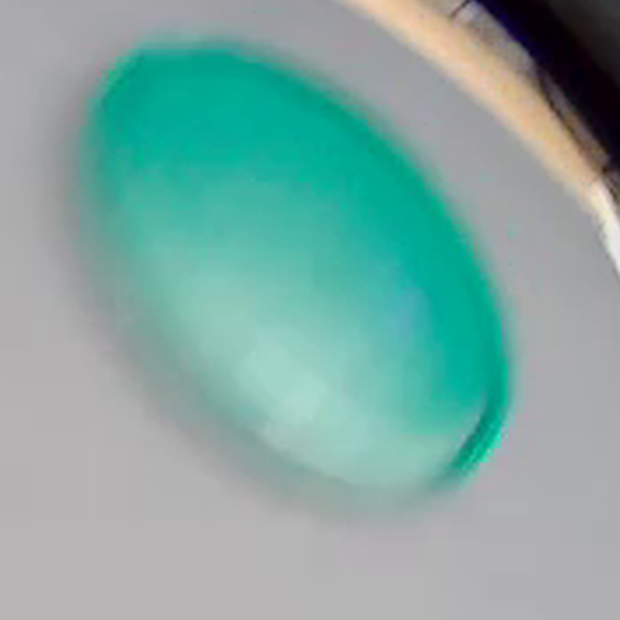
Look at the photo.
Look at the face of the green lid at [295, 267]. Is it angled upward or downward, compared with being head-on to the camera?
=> Upward.
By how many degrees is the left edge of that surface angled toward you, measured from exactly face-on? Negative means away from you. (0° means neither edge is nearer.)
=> 30
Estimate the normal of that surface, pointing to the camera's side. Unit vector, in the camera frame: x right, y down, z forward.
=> x=0.47, y=-0.38, z=-0.80
